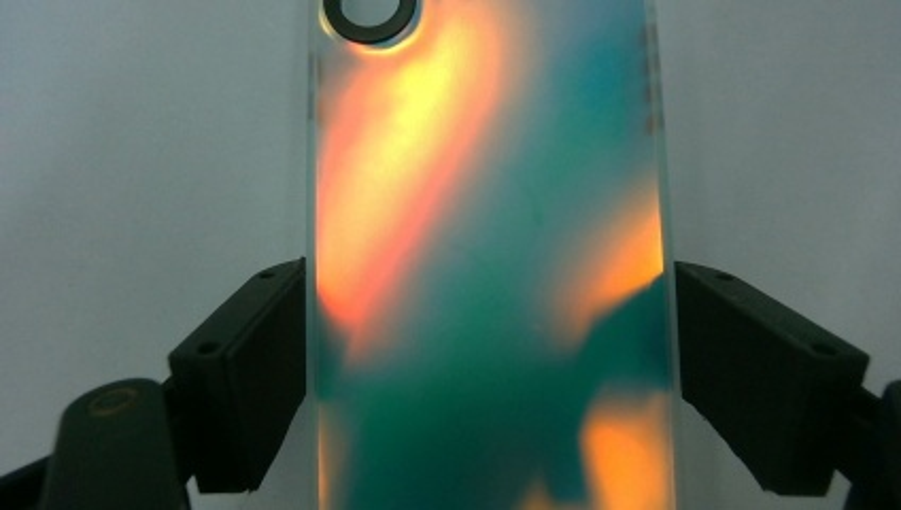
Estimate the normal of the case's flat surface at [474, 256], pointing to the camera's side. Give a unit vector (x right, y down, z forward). (-0.01, -0.07, -1.00)
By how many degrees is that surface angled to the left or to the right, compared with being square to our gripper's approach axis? 0 degrees.
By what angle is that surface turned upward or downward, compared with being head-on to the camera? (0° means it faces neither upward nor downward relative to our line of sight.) Up by 4 degrees.
